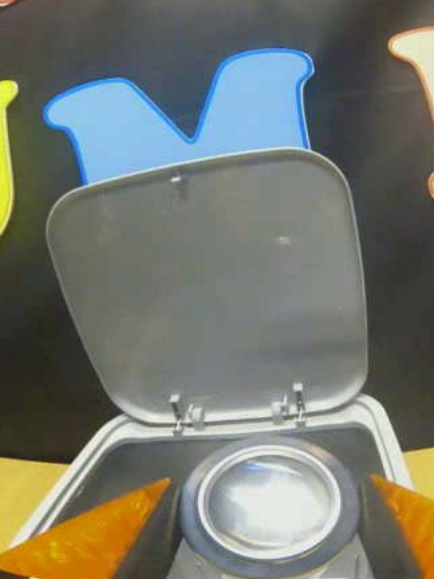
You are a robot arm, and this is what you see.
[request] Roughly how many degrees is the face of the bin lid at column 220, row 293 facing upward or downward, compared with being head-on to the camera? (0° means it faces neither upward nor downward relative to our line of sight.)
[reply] Downward by 17°
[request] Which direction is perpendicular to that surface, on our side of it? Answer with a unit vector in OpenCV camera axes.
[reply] x=-0.08, y=0.29, z=-0.95
